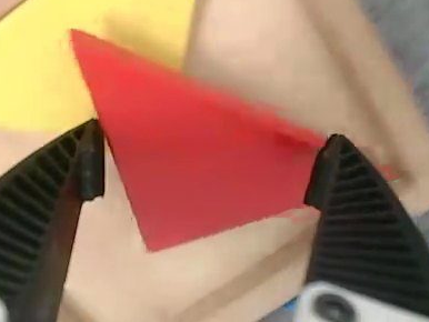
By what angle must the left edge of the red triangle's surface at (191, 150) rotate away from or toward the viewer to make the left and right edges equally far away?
turn it away from the viewer by 4°
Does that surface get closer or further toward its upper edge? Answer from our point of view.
closer
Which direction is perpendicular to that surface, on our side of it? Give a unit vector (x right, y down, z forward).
[0.10, 0.57, -0.82]
